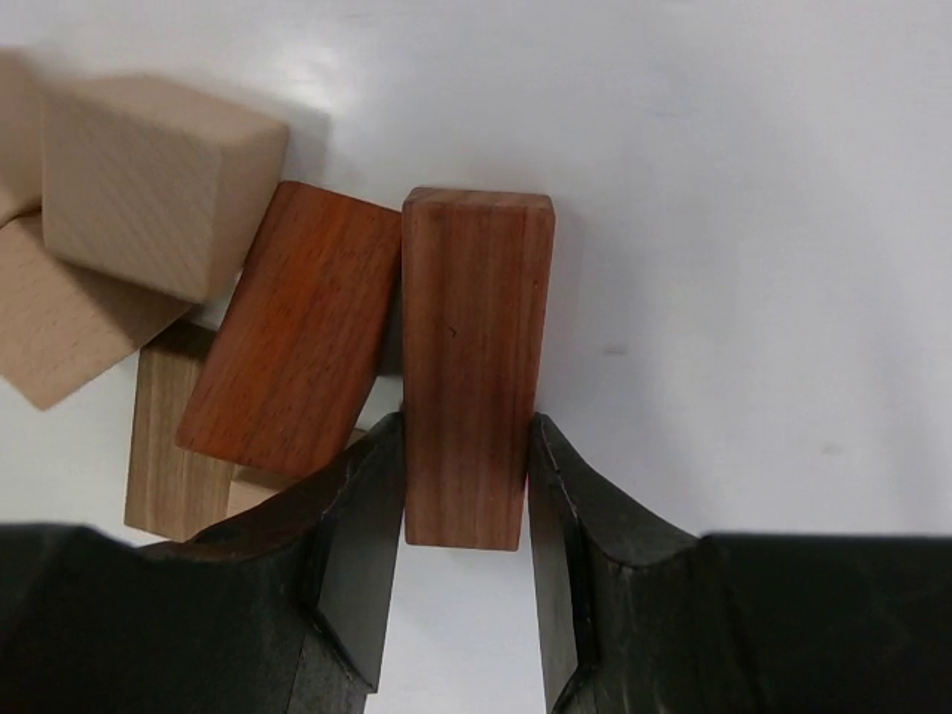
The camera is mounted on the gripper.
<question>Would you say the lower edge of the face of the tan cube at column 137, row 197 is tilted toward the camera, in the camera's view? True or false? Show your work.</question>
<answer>Normal (right, down, forward): (-0.06, 0.41, -0.91)
Result: false</answer>
